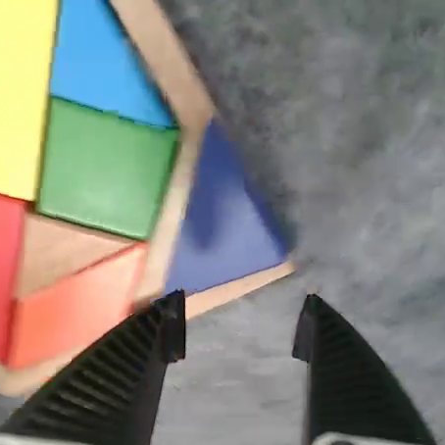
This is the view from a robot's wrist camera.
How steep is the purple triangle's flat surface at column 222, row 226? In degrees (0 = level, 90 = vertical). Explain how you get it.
Normal (right, down, forward): x=-0.03, y=0.44, z=-0.90
Up: x=-0.02, y=0.45, z=-0.89
Result: 1 deg
